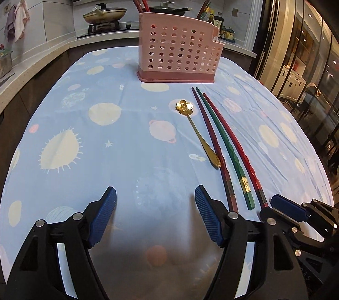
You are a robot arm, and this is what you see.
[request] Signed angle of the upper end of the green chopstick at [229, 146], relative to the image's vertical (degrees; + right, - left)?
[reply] -25
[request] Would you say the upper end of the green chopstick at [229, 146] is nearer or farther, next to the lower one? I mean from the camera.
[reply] farther
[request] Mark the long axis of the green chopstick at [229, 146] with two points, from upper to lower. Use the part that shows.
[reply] [196, 87] and [252, 209]
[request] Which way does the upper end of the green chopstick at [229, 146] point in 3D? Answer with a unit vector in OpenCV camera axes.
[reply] (-0.15, -0.80, 0.59)
